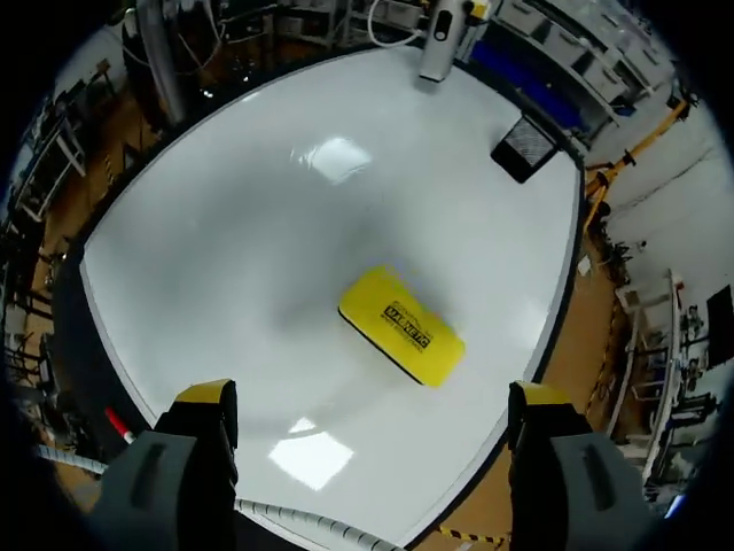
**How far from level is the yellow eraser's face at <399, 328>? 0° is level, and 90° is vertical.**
2 deg

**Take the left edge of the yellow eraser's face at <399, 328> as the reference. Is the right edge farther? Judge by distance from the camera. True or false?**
true

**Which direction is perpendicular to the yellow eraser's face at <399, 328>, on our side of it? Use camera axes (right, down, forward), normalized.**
x=0.11, y=-0.29, z=-0.95

